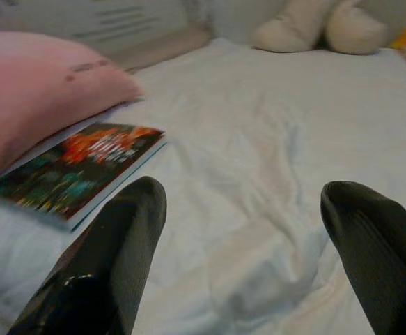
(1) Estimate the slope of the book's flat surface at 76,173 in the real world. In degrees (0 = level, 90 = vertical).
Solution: 3 deg
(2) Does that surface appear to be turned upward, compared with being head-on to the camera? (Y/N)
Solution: Y
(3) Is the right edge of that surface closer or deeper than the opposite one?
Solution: closer
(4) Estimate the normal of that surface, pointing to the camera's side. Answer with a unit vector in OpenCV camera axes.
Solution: [-0.08, -0.82, -0.57]
